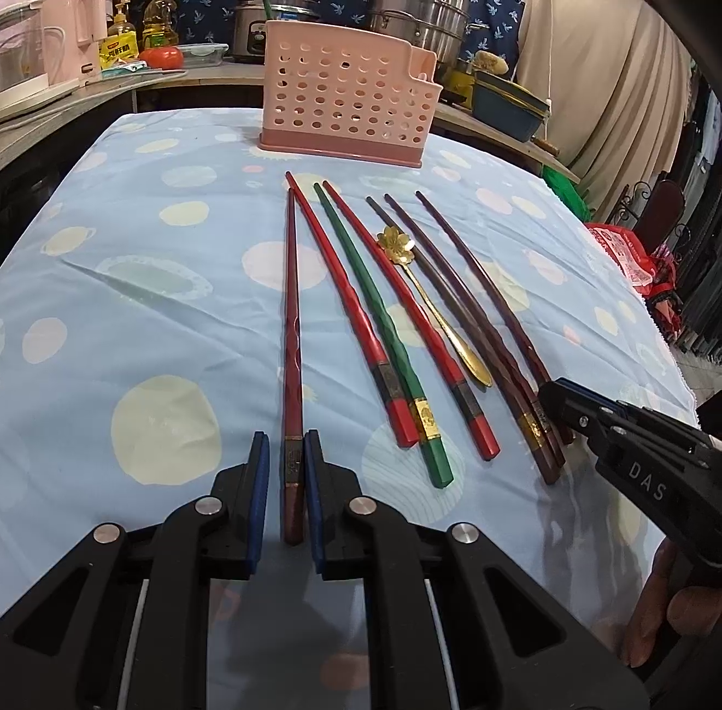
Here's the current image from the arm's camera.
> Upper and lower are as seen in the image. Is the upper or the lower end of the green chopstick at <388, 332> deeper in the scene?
upper
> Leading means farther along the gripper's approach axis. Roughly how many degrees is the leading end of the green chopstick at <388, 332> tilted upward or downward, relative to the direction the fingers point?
up by 40°
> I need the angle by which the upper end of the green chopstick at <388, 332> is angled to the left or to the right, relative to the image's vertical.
left by 24°
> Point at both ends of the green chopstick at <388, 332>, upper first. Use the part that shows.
<314, 183> and <446, 486>
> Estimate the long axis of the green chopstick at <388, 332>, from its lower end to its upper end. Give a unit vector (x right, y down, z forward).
[-0.29, -0.81, 0.51]
